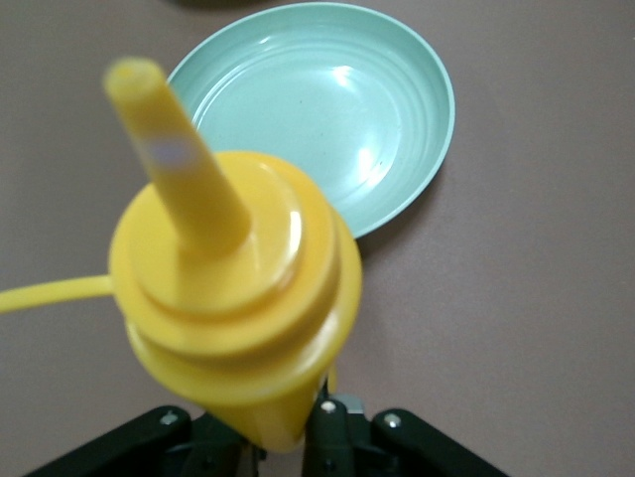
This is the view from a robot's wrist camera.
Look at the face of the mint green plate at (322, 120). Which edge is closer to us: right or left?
Right
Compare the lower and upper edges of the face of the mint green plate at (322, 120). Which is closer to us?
Lower
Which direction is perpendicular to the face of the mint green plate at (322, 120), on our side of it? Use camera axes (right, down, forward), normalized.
x=-0.13, y=-0.38, z=-0.91
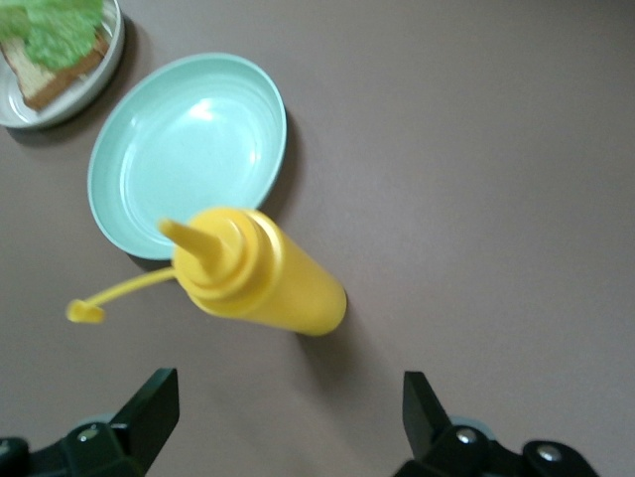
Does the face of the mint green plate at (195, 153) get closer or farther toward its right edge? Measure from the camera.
Closer
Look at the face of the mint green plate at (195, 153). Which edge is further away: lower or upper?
Upper
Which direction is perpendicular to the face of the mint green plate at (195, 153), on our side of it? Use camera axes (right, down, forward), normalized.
x=-0.27, y=-0.28, z=-0.92
